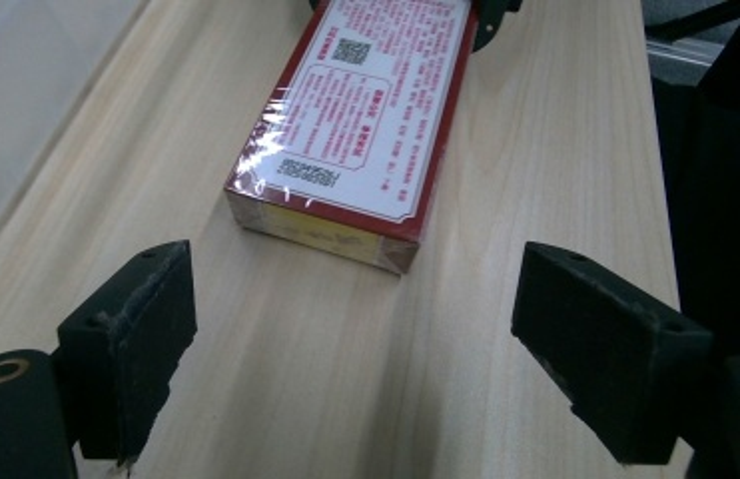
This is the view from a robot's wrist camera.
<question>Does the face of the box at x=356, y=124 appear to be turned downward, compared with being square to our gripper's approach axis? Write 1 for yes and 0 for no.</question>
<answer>0</answer>
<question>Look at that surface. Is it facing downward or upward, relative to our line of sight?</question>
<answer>upward</answer>
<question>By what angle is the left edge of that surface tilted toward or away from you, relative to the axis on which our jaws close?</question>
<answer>toward me by 1 degree</answer>
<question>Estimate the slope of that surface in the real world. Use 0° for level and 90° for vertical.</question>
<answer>3 degrees</answer>
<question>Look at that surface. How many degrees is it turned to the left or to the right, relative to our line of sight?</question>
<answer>to the right by 7 degrees</answer>
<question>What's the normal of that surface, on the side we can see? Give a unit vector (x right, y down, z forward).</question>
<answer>x=0.12, y=-0.43, z=-0.90</answer>
